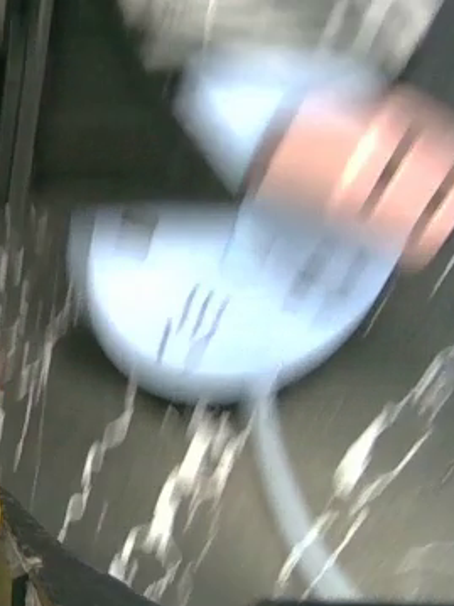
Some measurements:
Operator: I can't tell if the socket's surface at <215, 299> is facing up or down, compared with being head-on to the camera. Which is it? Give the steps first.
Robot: Normal (right, down, forward): (0.32, 0.15, -0.93)
Result: Down.
